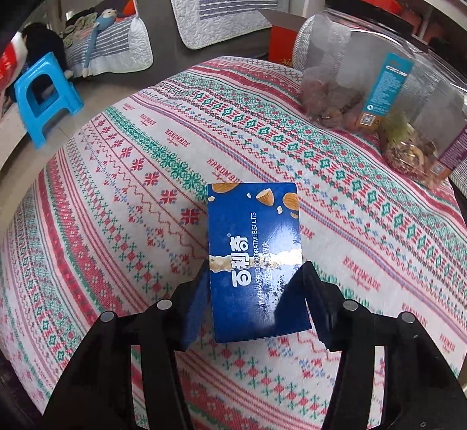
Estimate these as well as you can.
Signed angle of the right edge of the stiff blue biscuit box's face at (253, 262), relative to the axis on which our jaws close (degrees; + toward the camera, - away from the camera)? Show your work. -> Normal (right, down, forward): [0.05, -0.32, -0.95]
Line between the fingertips: [0.99, 0.00, -0.12]
Result: -10
